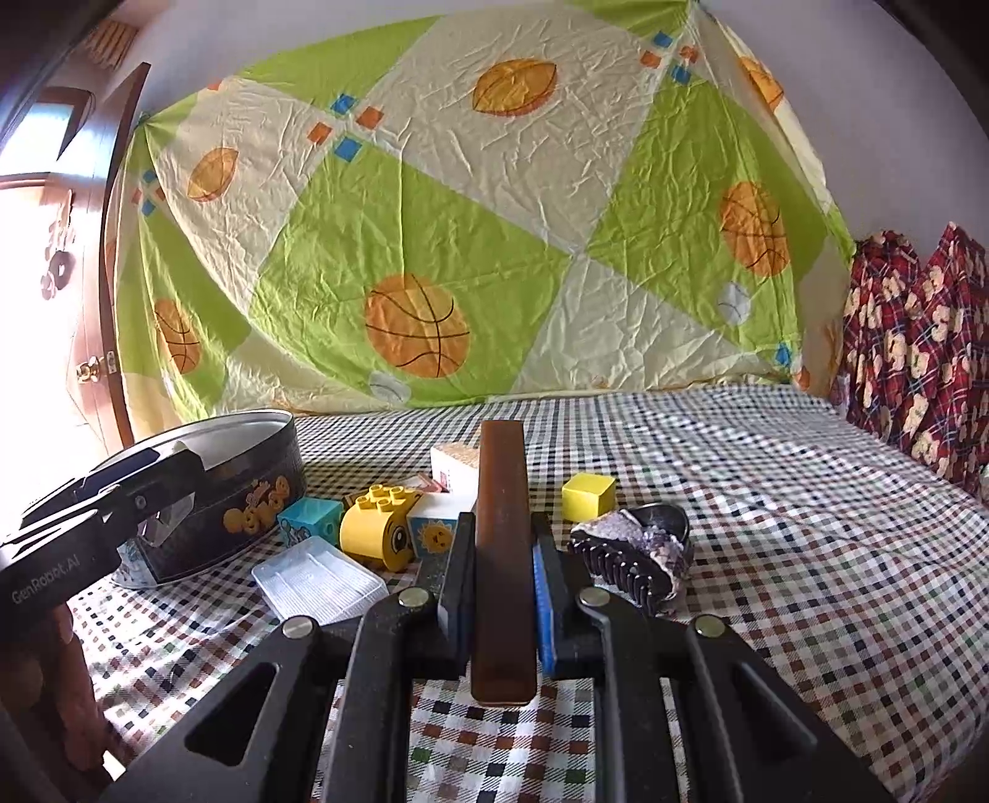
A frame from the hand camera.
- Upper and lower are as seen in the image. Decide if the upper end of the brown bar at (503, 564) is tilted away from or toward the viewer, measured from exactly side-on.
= Away from the viewer.
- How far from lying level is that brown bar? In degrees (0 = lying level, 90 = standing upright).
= 24 degrees.
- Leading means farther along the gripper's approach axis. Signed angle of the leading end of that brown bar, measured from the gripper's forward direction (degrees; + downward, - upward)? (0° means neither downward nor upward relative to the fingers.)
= -27
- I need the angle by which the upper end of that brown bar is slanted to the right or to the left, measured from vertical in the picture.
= 0 degrees.
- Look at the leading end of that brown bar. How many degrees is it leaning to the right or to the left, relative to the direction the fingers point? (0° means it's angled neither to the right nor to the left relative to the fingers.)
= 0 degrees.
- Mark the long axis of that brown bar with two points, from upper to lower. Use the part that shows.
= (502, 420) and (503, 706)
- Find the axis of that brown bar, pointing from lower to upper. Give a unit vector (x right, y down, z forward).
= [0.01, -0.62, 0.78]
